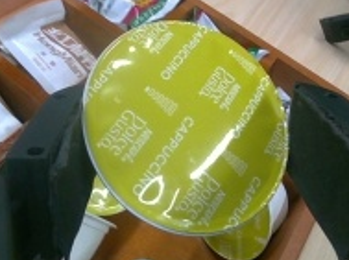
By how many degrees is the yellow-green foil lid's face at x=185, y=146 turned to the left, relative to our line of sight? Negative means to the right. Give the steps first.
Normal (right, down, forward): x=0.18, y=-0.17, z=-0.97
Result: -12

